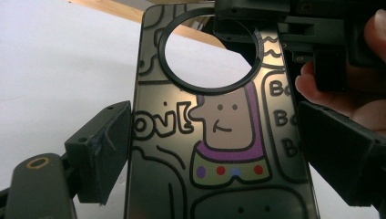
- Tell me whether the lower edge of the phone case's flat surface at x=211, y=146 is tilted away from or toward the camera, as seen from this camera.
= toward
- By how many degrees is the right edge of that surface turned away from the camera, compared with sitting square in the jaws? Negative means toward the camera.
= -4
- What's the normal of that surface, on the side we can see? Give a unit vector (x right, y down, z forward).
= x=-0.06, y=-0.33, z=-0.94
